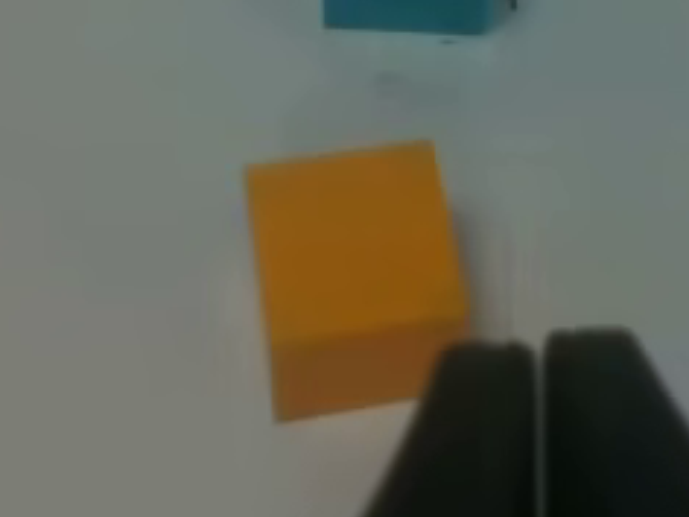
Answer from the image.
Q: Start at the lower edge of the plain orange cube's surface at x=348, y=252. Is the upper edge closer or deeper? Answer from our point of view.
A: deeper
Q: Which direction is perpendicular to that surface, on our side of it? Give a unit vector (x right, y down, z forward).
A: x=0.05, y=-0.45, z=-0.89
